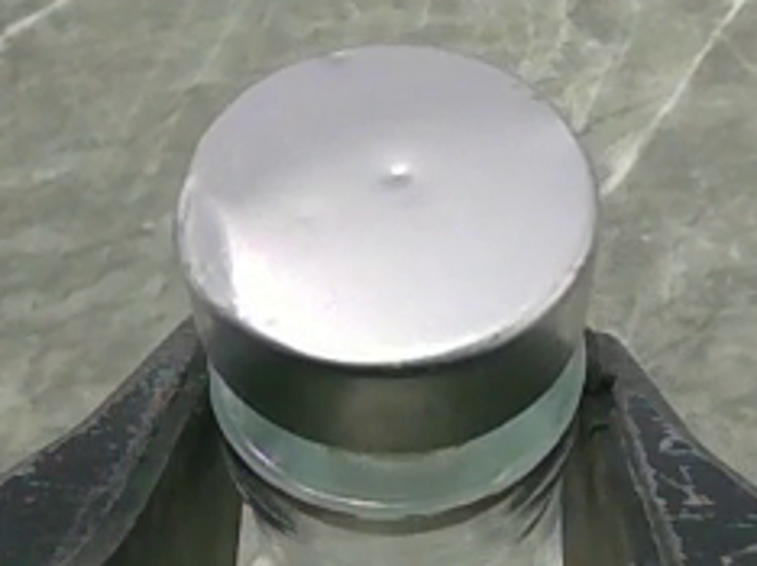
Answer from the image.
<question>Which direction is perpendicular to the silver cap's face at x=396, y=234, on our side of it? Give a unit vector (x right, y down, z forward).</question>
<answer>(-0.06, -0.56, -0.83)</answer>
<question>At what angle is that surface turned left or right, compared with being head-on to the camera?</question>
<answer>4 deg left</answer>
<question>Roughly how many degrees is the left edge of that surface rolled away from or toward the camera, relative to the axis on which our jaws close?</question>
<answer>1 deg away</answer>
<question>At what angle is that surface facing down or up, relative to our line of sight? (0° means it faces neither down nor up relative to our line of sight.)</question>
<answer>36 deg up</answer>
